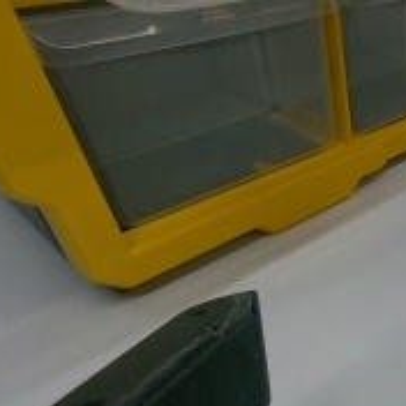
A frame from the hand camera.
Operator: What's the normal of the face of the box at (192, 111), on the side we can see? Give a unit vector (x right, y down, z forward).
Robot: x=0.52, y=0.40, z=-0.75
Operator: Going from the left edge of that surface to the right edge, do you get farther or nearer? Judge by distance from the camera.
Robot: Farther
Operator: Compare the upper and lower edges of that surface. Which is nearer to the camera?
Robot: The upper edge
